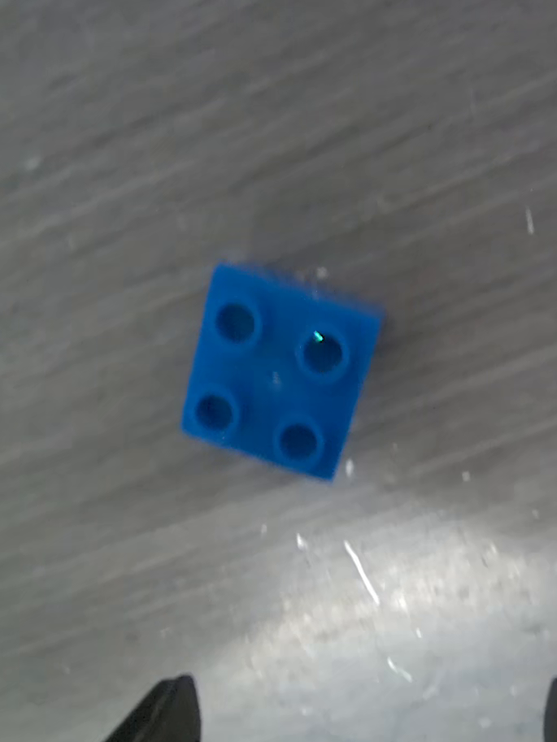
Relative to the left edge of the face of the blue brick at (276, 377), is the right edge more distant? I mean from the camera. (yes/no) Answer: No
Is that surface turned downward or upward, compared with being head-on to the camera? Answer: Down
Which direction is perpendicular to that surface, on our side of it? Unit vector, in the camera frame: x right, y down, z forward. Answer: [-0.16, 0.24, -0.96]
